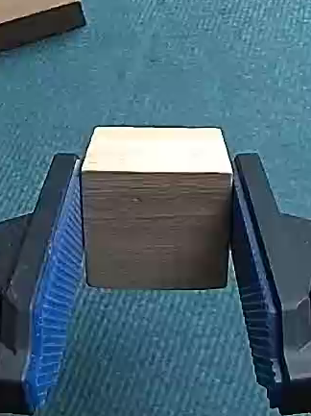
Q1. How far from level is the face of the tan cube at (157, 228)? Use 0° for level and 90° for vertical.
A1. 55°

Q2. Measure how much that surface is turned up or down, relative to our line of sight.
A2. 28° down

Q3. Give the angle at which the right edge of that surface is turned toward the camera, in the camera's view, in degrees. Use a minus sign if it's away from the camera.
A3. -2

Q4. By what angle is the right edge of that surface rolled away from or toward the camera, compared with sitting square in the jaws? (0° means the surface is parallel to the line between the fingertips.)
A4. 2° away

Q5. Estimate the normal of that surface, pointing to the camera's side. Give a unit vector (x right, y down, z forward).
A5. x=0.03, y=0.45, z=-0.89

